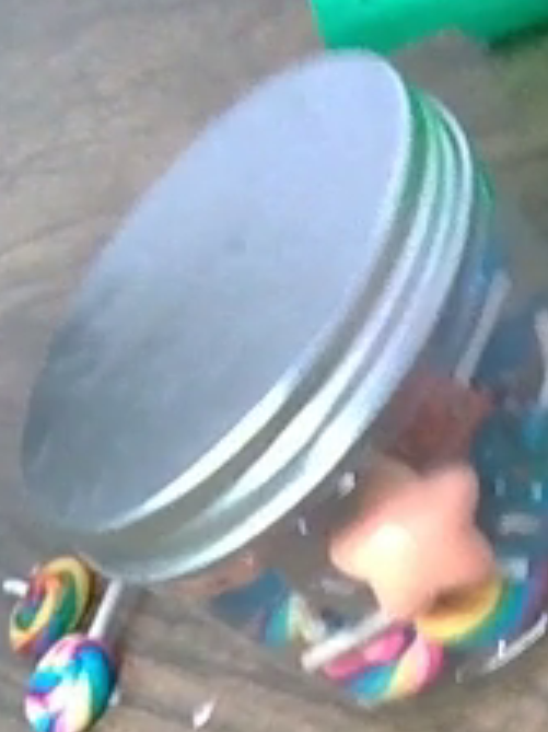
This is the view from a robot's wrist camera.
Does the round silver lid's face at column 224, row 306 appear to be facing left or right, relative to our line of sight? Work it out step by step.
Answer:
Normal (right, down, forward): (-0.69, -0.54, -0.48)
Result: left
